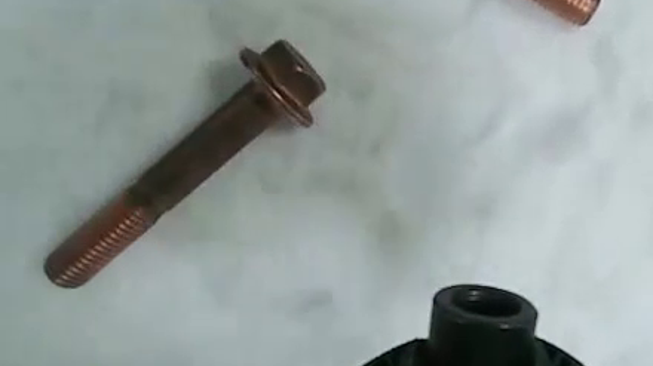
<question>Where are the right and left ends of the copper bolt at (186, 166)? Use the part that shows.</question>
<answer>(307, 61) and (53, 282)</answer>
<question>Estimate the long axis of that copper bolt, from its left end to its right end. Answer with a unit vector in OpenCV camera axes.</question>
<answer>[0.74, -0.64, -0.22]</answer>
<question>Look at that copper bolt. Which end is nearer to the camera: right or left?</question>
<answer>right</answer>
